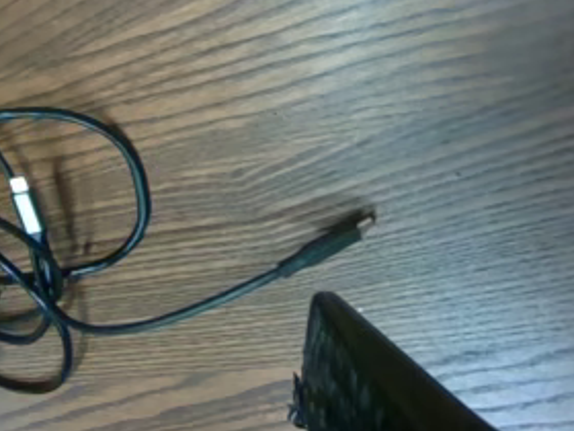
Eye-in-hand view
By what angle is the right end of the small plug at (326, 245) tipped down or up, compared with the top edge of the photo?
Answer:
Up by 30°
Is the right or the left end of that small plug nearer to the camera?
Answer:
The right end
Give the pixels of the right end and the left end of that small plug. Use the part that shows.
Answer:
(375, 217) and (278, 273)
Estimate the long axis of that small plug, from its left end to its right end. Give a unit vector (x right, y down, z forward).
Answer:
(0.76, -0.48, -0.44)
